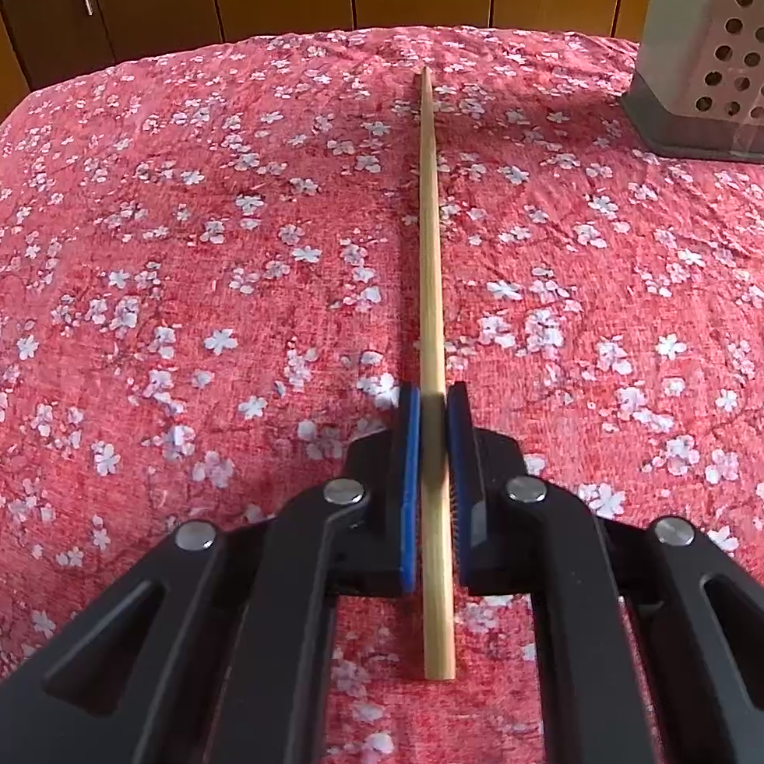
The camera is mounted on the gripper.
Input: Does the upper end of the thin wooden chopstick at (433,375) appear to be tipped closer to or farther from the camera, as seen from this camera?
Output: Farther.
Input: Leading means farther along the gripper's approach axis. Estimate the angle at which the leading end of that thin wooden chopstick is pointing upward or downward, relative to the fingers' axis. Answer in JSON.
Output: {"direction": "up", "degrees": 37}
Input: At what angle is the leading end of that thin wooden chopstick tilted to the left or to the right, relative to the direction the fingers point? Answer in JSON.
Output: {"direction": "left", "degrees": 1}
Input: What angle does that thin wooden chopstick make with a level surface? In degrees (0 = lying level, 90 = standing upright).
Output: 0 deg.
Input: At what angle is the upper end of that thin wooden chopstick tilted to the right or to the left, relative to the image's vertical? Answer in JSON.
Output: {"direction": "left", "degrees": 1}
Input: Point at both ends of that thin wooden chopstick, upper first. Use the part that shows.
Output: (426,67) and (440,679)
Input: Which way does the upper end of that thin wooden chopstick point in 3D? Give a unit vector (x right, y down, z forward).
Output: x=0.04, y=-0.90, z=0.44
